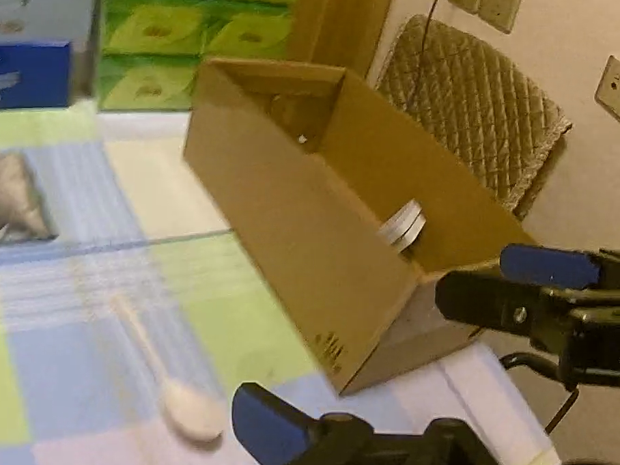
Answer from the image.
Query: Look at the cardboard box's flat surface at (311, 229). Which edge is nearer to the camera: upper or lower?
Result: upper
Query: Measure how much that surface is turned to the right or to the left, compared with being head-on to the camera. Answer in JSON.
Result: {"direction": "left", "degrees": 51}
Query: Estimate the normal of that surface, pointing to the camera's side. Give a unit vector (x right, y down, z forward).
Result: [-0.77, 0.11, -0.63]
